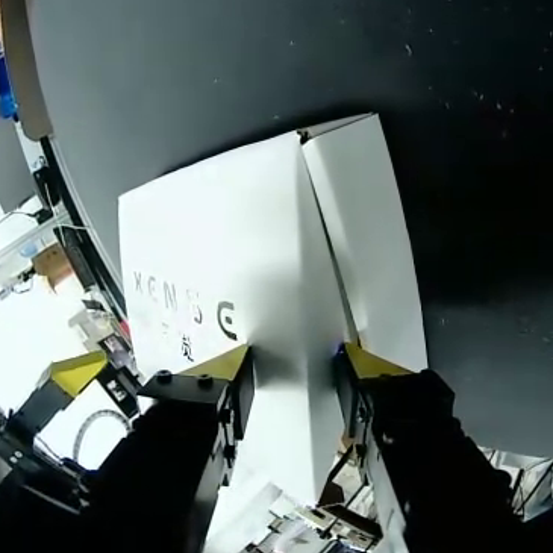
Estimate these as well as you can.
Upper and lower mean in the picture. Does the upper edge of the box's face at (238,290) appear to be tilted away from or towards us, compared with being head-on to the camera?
towards

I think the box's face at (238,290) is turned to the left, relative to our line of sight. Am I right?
yes

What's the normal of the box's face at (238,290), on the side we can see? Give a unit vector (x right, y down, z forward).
(-0.70, 0.20, -0.68)

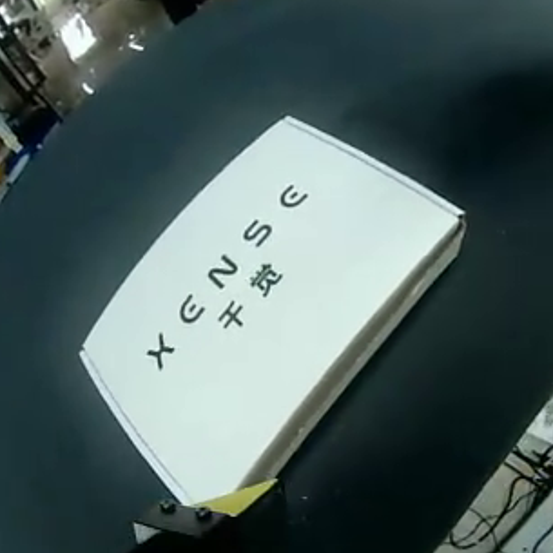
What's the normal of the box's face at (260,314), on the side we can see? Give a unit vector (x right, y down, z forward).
(-0.31, -0.45, -0.84)

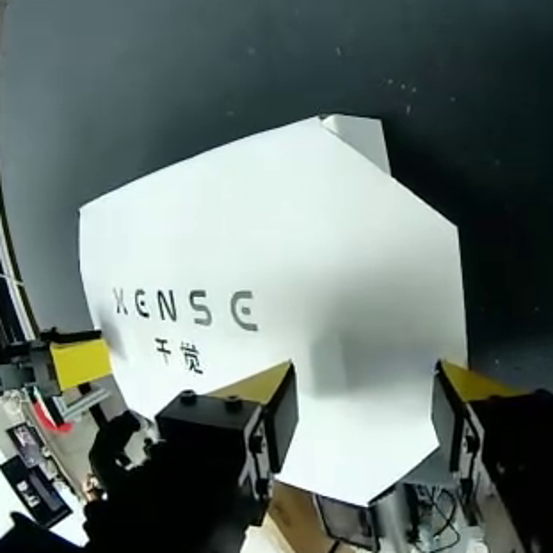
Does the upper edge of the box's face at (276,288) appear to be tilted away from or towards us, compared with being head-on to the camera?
towards

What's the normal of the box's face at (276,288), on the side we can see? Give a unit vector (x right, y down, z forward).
(-0.61, 0.22, -0.76)

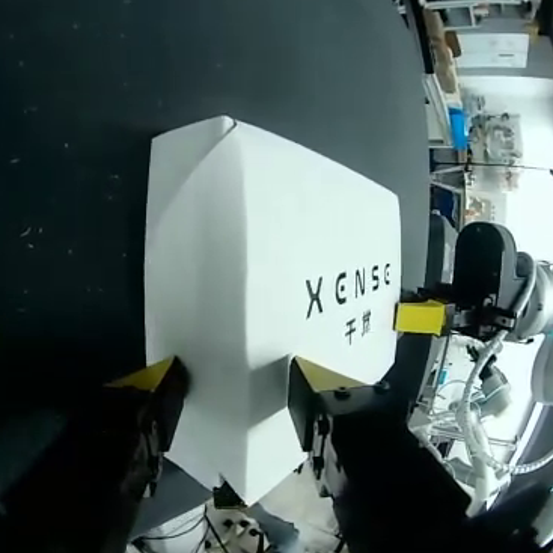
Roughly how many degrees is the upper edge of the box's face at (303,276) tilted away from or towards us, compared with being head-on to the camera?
7° towards

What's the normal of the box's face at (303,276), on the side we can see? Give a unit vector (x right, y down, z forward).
(0.80, 0.07, -0.60)

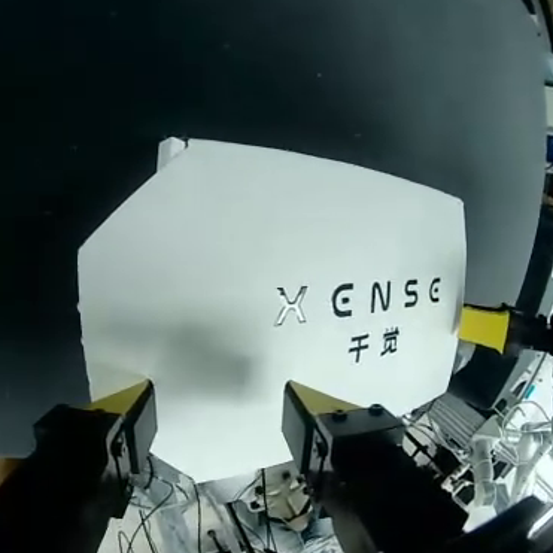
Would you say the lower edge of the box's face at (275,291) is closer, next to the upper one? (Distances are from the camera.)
no

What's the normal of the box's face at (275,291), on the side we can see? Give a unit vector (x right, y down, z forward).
(0.50, 0.13, -0.86)

